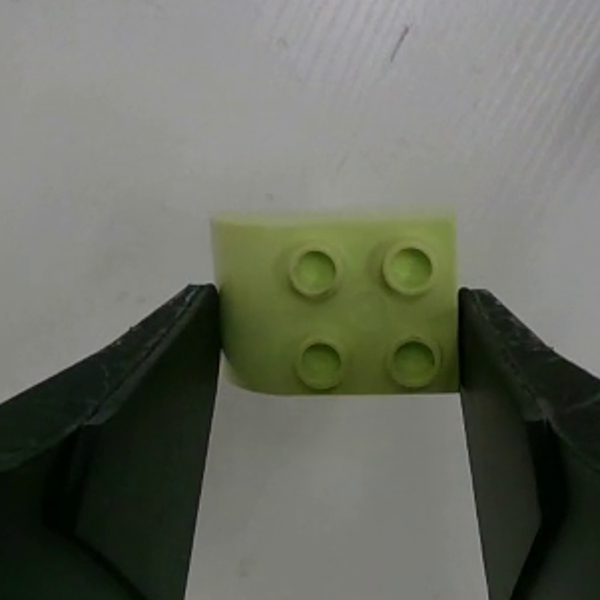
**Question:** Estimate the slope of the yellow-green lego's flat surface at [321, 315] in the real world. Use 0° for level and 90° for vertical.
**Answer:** 7 deg

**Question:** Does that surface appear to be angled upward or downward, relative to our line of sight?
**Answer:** Down

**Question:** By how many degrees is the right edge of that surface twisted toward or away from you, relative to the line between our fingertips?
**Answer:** 6 deg toward

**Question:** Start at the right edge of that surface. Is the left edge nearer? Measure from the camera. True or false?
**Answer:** False

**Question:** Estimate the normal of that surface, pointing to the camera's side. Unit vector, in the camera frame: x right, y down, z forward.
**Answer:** x=-0.19, y=0.16, z=-0.97

